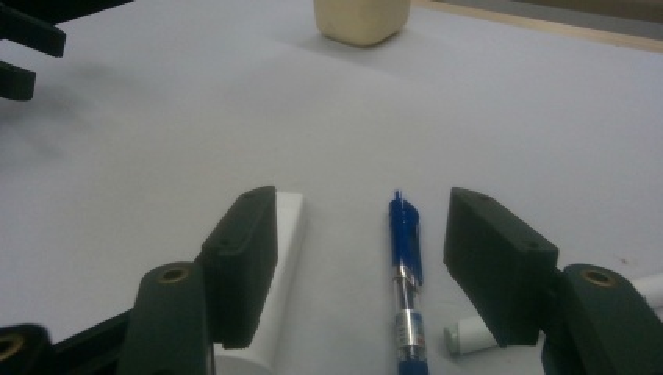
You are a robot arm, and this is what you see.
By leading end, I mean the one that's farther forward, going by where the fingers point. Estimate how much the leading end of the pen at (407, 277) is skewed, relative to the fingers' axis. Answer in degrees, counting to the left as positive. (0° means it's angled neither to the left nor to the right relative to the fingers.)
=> -8
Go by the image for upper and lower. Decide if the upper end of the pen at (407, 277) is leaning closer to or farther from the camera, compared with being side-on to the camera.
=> farther from the camera
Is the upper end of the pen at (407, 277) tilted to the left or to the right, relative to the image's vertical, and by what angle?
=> 2° to the left
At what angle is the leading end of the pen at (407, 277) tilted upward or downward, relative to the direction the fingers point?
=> 29° upward
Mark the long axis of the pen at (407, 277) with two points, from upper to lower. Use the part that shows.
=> (404, 191) and (410, 374)
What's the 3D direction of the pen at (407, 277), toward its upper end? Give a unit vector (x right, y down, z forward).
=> [0.11, -0.73, 0.67]
